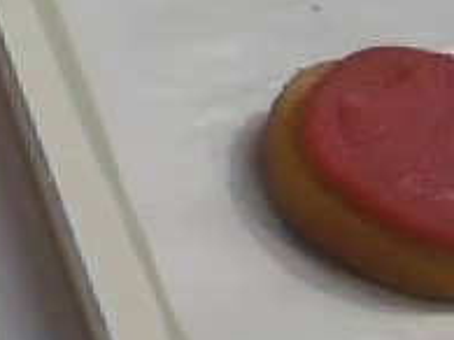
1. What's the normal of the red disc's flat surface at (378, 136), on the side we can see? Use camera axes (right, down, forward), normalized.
x=0.29, y=-0.70, z=-0.65
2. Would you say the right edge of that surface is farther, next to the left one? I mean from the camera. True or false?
True
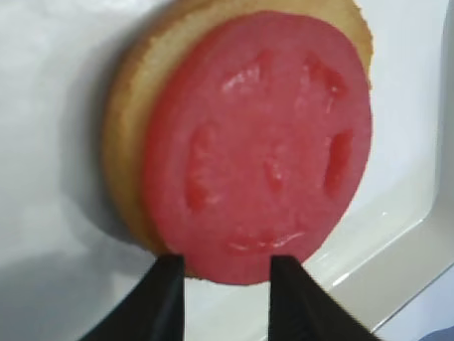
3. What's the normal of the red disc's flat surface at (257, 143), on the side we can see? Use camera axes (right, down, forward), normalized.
x=0.57, y=0.34, z=-0.75
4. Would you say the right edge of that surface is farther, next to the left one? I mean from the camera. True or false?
True
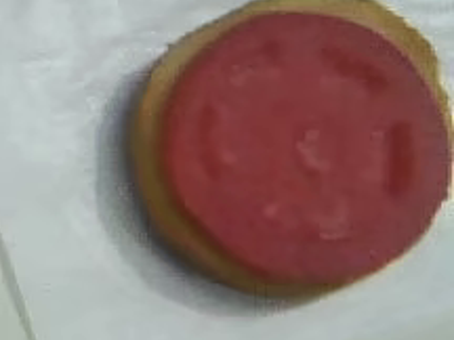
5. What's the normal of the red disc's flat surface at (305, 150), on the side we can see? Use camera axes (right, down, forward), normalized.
x=0.36, y=-0.22, z=-0.91
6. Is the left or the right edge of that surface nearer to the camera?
Left
